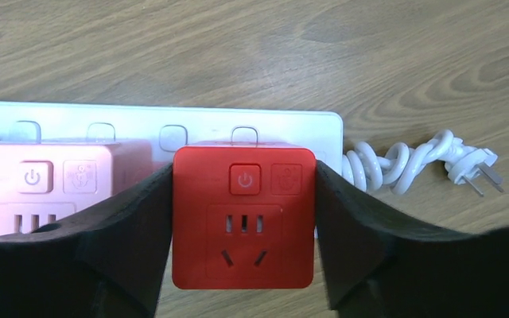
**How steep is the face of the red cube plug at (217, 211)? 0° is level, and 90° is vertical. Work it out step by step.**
Normal (right, down, forward): (0.04, 0.06, -1.00)
Up: (0.06, 0.12, -0.99)
Result: 4°.

